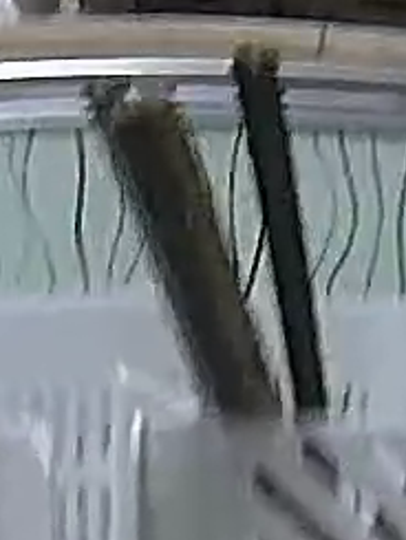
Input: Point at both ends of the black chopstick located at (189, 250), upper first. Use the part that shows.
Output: (124, 79) and (250, 425)
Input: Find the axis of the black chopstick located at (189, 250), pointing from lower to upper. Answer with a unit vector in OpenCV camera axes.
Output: [-0.24, -0.76, -0.61]
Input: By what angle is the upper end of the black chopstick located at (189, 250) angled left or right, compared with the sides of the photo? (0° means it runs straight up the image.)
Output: left by 20 deg
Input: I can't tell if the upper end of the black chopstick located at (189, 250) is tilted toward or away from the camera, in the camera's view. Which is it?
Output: toward the camera
